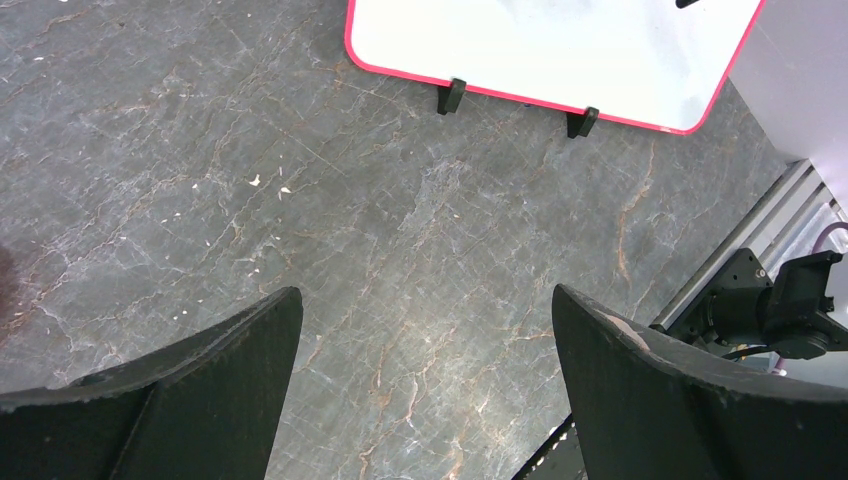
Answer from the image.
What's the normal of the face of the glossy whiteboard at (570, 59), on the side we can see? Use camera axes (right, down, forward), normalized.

(0.24, 0.50, -0.83)

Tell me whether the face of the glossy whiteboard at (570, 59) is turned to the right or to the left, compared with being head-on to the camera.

To the right.

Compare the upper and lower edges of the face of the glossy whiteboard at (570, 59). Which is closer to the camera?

The upper edge.

